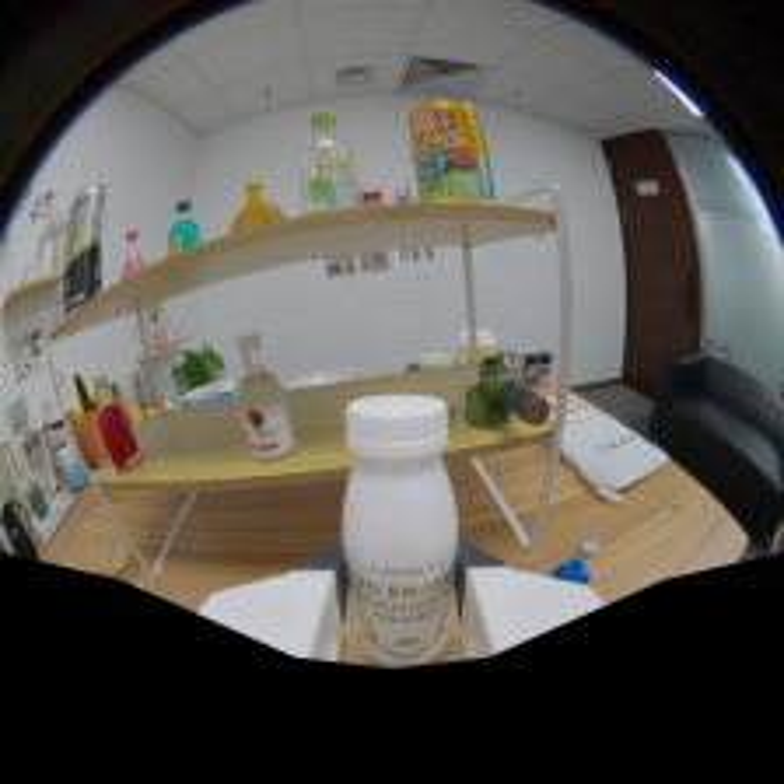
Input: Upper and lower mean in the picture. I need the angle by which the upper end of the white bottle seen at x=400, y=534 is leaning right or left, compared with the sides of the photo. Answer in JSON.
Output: {"direction": "left", "degrees": 2}
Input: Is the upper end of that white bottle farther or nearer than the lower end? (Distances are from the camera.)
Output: nearer
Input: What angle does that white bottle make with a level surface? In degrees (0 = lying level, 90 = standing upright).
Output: 73 deg
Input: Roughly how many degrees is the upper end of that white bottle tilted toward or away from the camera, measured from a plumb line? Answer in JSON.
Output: {"direction": "away", "degrees": 16}
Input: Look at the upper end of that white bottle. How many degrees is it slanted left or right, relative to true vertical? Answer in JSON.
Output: {"direction": "right", "degrees": 6}
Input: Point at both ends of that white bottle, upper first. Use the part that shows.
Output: x=395, y=398 and x=403, y=664
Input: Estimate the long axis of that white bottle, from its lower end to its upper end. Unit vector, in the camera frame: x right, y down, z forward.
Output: (-0.03, -1.00, -0.08)
